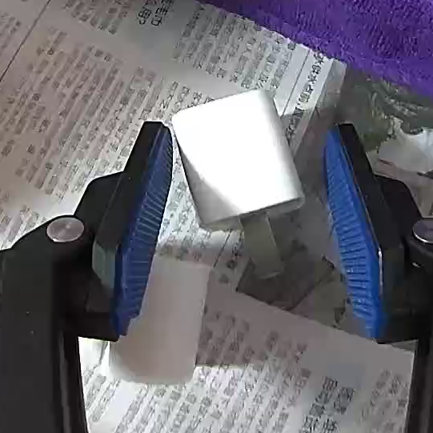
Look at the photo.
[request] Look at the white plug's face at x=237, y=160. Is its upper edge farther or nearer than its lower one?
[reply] farther
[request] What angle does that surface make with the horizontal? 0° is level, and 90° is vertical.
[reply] 2°
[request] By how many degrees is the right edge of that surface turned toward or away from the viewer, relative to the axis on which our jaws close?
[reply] toward by 6°
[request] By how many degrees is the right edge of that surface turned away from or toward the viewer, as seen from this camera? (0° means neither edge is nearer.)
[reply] toward by 7°
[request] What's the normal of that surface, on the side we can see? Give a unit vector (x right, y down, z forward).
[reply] [-0.16, -0.07, -0.98]
